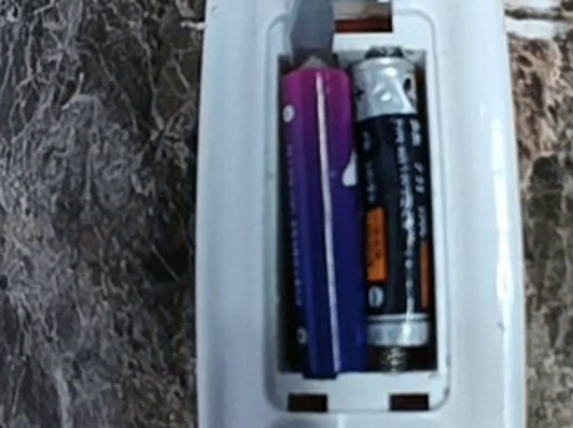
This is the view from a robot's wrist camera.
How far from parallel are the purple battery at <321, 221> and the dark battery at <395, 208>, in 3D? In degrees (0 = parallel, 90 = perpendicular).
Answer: 1 deg.
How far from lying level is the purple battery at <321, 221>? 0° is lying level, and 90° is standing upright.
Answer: 7 deg.
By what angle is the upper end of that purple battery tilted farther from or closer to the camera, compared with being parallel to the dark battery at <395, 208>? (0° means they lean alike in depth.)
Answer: 1 deg closer.
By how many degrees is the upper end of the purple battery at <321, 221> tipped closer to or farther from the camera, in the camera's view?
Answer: 6 deg farther.
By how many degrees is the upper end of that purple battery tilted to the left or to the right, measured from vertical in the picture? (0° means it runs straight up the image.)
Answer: 3 deg left.
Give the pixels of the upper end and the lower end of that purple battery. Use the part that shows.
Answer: <314, 67> and <330, 376>
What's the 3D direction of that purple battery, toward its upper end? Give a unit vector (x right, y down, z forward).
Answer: [-0.04, -0.99, 0.12]
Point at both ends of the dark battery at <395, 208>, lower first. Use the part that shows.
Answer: <406, 368> and <382, 49>
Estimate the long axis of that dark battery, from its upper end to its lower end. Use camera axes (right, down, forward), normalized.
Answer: [0.05, 0.99, -0.13]
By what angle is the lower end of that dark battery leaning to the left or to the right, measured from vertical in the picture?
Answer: 4 deg right.
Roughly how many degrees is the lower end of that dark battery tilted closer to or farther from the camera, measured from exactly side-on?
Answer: 8 deg closer.
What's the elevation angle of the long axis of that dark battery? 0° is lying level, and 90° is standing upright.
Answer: 7 deg.
